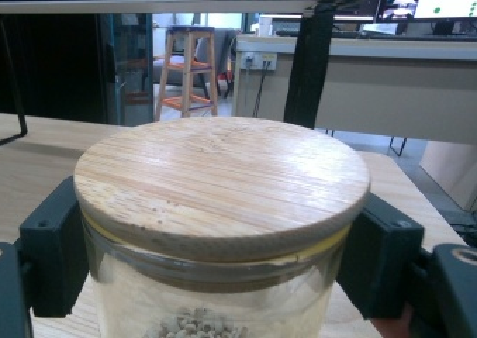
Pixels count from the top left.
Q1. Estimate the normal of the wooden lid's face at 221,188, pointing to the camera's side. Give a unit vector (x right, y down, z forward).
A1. x=0.07, y=-0.88, z=-0.46

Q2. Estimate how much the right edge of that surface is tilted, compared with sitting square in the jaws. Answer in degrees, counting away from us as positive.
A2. -1

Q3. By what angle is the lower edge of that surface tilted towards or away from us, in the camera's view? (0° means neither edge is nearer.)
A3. Towards by 59°.

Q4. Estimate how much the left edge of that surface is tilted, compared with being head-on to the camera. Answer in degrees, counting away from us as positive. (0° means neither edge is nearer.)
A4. -6

